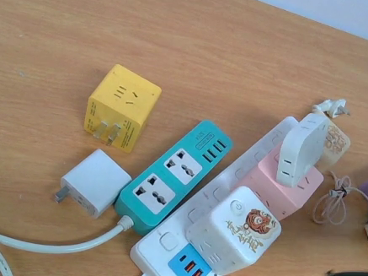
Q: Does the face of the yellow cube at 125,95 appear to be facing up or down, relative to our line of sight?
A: Up
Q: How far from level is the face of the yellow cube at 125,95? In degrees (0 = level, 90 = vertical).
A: 0 deg
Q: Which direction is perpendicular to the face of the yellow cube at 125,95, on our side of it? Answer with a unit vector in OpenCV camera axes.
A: (0.36, -0.54, -0.76)
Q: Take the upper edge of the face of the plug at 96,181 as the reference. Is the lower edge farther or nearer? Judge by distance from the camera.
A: Nearer
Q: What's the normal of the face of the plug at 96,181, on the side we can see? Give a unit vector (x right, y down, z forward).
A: (0.34, -0.54, -0.77)
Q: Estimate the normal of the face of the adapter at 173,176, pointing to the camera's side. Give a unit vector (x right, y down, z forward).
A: (0.36, -0.54, -0.76)
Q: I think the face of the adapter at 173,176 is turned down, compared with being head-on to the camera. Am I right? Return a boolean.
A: False
